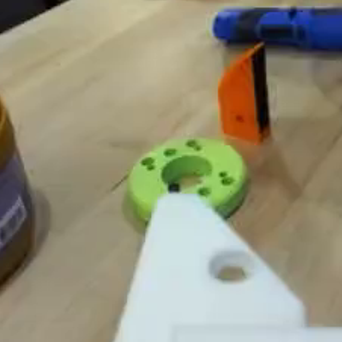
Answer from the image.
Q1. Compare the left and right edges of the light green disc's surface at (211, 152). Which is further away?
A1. the left edge

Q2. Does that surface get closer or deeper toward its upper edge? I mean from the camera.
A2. deeper

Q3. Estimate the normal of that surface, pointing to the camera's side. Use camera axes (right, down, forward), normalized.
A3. (-0.16, -0.76, -0.63)

